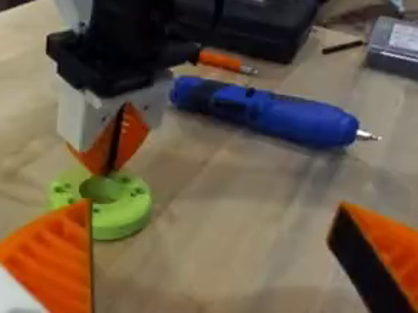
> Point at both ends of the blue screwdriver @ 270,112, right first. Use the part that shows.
378,142 and 173,86
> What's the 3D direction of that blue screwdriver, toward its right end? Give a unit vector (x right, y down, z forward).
x=0.93, y=0.31, z=-0.22
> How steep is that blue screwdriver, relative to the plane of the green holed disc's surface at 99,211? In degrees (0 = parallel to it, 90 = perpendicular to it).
2°.
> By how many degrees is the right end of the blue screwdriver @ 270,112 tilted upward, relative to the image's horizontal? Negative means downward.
-15
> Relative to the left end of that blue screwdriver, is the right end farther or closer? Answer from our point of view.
Closer.
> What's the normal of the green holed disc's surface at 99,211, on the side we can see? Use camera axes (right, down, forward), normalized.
x=0.19, y=-0.83, z=-0.53
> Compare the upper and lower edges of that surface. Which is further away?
The upper edge.
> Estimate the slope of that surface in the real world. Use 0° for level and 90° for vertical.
1°.
